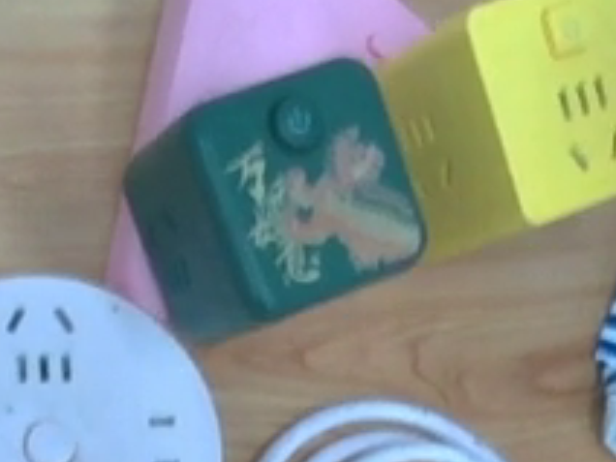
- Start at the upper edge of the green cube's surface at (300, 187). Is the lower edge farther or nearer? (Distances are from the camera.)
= nearer
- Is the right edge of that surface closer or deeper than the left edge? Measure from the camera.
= deeper
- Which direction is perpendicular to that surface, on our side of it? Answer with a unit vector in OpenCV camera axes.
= [0.43, -0.22, -0.88]
